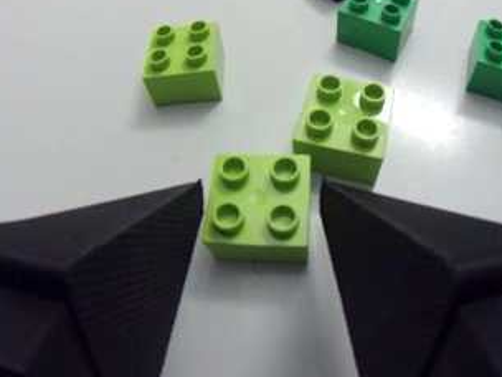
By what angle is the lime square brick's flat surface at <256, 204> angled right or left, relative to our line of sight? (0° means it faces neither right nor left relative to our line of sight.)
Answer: 5 degrees left
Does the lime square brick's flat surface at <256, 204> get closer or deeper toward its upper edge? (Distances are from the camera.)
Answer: Deeper
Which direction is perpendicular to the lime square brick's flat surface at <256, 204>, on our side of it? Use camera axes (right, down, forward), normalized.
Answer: [-0.09, -0.40, -0.91]
